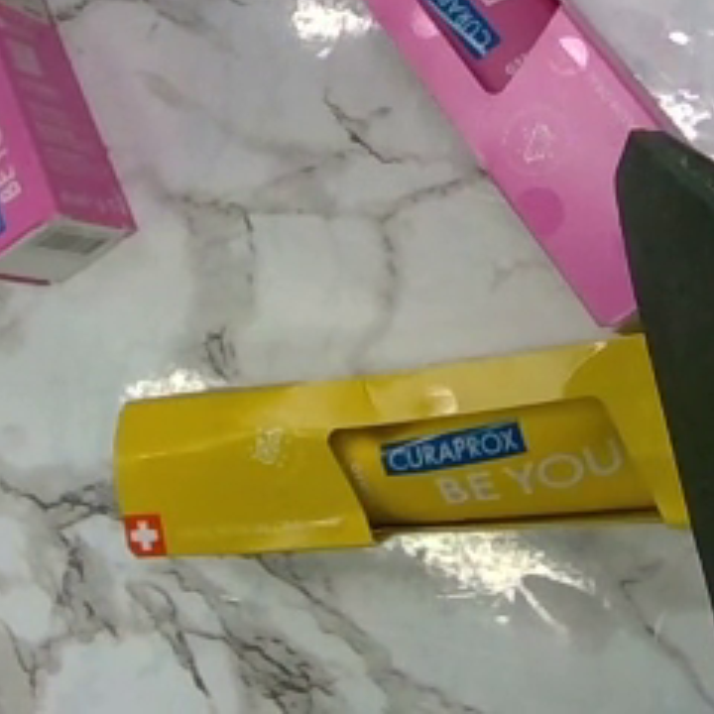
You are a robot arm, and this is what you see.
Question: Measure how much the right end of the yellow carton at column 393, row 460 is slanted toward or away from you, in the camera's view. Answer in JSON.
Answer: {"direction": "toward", "degrees": 16}

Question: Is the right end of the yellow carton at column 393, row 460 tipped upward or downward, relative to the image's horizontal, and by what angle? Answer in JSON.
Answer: {"direction": "up", "degrees": 7}

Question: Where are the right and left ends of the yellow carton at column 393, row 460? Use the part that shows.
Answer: column 669, row 425 and column 117, row 494

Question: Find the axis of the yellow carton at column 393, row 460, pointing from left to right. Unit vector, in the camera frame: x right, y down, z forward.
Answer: [0.95, -0.14, -0.28]

